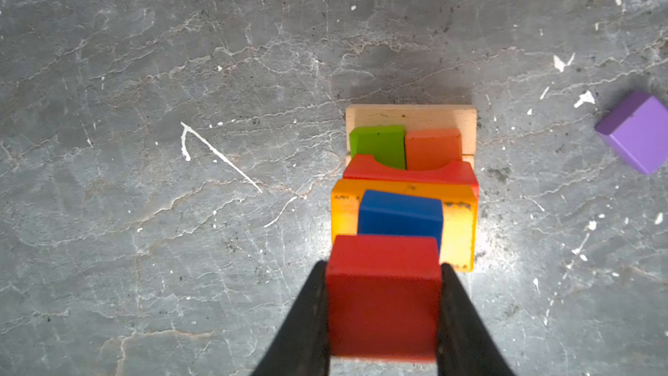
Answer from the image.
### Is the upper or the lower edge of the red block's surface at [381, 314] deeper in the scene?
Lower

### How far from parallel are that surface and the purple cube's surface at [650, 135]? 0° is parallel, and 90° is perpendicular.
6 deg

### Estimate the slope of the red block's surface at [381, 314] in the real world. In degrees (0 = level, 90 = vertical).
5 deg

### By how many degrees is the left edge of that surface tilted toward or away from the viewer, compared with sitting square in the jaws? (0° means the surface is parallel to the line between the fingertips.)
Away by 2 deg

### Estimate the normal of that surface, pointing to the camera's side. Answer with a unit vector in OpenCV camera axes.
[-0.18, 0.40, -0.90]

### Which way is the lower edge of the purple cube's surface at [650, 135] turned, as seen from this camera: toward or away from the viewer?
Away

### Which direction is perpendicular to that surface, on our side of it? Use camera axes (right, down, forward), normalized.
[-0.28, 0.39, -0.88]

